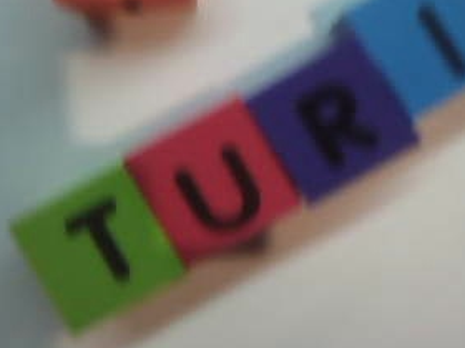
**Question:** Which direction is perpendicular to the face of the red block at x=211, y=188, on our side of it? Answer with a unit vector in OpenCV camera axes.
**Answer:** [-0.02, 0.10, -0.99]

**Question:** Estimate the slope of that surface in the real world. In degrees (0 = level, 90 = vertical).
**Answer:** 0°

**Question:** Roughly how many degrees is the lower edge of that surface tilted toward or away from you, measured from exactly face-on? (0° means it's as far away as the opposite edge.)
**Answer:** away from me by 7°

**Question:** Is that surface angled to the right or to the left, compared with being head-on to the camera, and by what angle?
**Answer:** to the left by 3°

